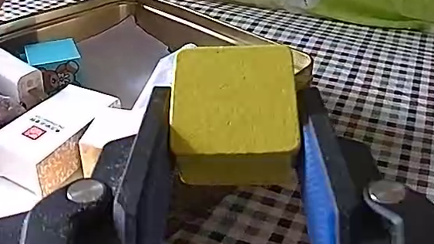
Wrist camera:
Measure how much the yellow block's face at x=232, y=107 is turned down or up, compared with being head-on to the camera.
Up by 22°

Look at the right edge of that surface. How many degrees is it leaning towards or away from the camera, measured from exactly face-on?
Towards by 1°

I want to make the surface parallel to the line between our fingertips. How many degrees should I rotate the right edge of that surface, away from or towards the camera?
Turn it away from the camera by 1°

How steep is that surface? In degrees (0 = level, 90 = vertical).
36°

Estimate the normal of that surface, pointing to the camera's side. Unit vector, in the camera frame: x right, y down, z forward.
x=-0.05, y=-0.35, z=-0.94

